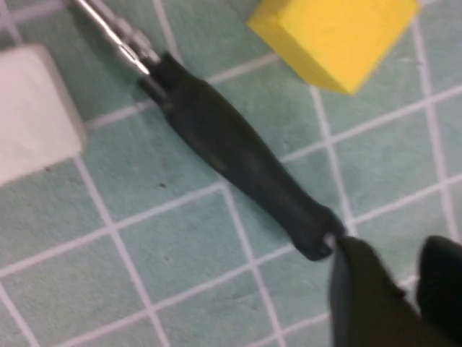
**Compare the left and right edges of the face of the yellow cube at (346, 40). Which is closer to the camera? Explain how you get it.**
Normal (right, down, forward): x=0.21, y=0.24, z=-0.95
Result: left

